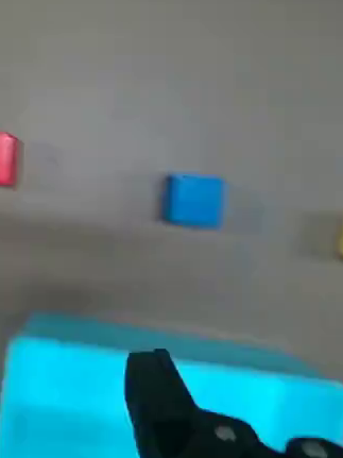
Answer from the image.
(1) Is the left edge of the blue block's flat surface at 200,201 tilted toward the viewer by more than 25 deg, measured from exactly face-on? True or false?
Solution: false
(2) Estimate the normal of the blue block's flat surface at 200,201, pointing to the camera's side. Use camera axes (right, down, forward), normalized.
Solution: [0.20, 0.04, -0.98]
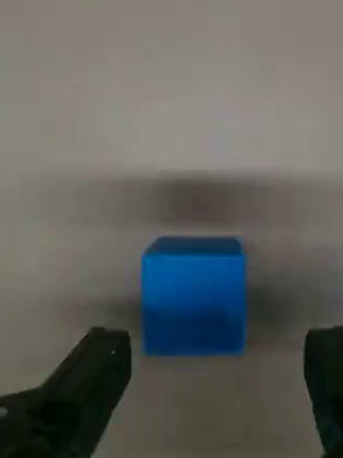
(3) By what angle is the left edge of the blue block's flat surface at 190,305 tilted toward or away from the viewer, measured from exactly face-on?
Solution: 3 deg away
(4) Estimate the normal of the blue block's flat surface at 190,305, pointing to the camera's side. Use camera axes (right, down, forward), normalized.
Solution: [-0.11, 0.10, -0.99]
